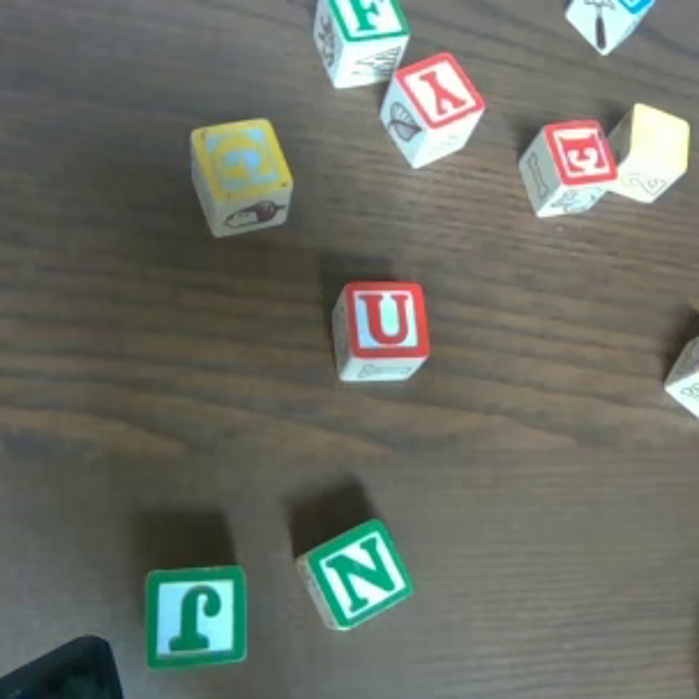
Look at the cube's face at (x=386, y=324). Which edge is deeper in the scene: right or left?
The right edge

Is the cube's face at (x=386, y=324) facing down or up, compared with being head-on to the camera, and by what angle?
Up by 19°

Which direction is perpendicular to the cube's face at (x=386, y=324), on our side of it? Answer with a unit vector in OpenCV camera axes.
[0.16, -0.29, -0.94]

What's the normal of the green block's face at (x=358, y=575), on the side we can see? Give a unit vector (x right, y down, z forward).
[0.15, -0.31, -0.94]

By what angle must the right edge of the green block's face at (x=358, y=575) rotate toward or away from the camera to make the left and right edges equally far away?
Turn it toward the camera by 9°

